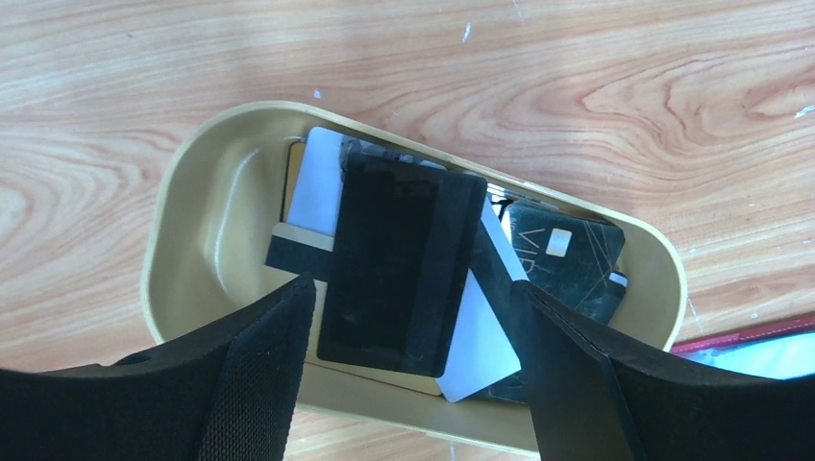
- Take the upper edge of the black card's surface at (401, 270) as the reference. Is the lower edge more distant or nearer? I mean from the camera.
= more distant
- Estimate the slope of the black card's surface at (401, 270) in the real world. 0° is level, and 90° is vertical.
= 5 degrees
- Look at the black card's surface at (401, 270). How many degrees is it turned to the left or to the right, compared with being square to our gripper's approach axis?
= 3 degrees right
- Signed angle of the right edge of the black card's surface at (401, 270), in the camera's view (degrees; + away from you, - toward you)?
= 0
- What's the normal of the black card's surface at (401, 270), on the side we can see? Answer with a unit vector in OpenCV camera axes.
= [0.02, 0.22, -0.98]
